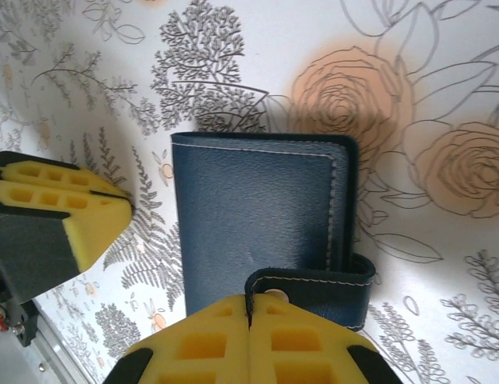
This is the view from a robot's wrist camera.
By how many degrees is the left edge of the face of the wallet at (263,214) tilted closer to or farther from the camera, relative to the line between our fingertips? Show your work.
Normal (right, down, forward): [-0.53, 0.26, -0.81]
Line between the fingertips: [1.00, -0.02, 0.01]
Result: Farther by 33°.

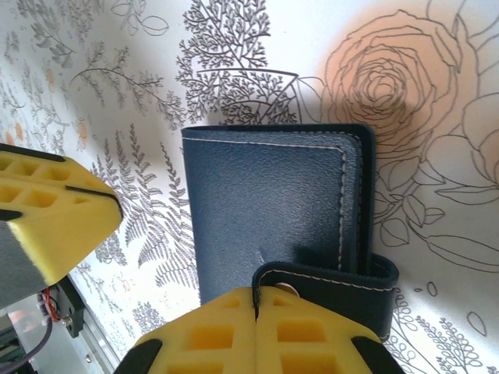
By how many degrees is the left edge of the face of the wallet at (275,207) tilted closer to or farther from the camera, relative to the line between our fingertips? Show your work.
Normal (right, down, forward): [-0.63, 0.25, -0.73]
Line between the fingertips: [1.00, -0.02, -0.01]
Result: Farther by 39°.

